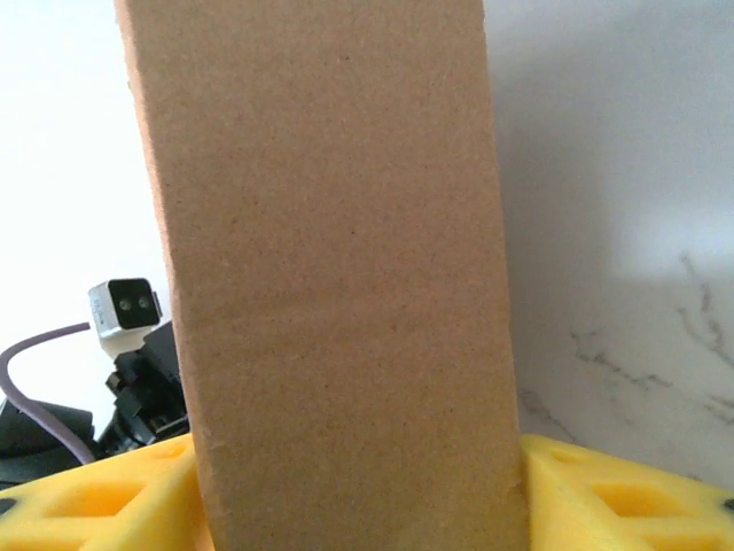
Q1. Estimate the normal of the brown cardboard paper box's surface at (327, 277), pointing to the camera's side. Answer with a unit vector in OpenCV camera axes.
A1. (0.22, 0.06, -0.97)

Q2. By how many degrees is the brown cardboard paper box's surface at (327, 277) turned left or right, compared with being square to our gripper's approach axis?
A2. right by 14 deg

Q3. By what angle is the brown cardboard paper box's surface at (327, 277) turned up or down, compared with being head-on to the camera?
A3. down by 3 deg

